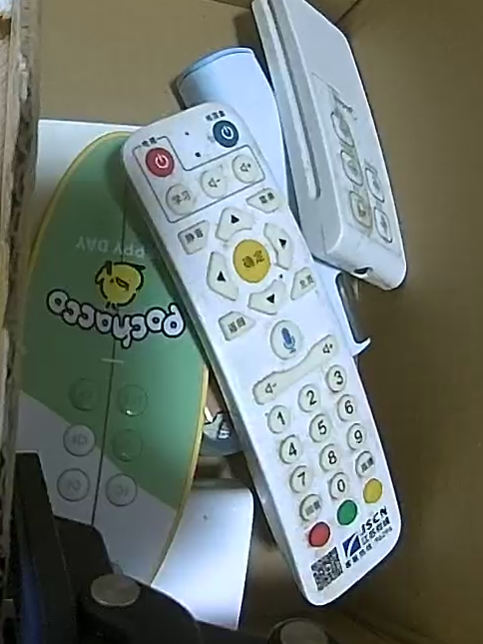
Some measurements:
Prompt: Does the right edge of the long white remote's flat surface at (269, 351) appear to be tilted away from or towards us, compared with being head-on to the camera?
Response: Away

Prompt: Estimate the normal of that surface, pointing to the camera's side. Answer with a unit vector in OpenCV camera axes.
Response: (0.49, -0.07, -0.87)

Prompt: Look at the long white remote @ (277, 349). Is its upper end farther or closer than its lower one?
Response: Closer

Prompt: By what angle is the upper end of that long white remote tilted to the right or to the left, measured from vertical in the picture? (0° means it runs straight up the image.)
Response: 21° left

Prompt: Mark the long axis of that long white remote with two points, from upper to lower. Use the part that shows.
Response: (171, 114) and (351, 594)

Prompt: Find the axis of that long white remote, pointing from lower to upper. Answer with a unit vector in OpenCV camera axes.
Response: (-0.39, -0.91, -0.15)

